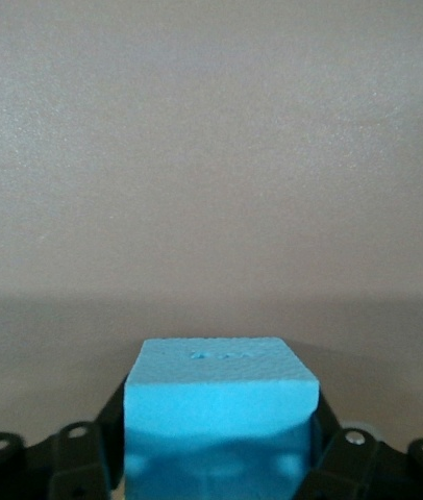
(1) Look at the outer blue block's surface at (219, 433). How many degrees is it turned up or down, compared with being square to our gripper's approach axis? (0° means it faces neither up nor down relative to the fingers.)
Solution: 1 degree up
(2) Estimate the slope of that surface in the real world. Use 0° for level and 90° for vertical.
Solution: 3 degrees
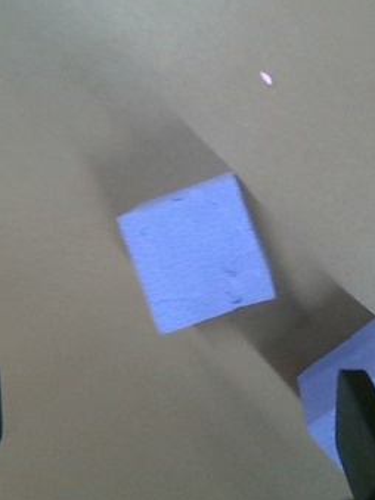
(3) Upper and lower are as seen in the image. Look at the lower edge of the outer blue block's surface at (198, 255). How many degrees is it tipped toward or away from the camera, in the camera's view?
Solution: 12 degrees away from the camera
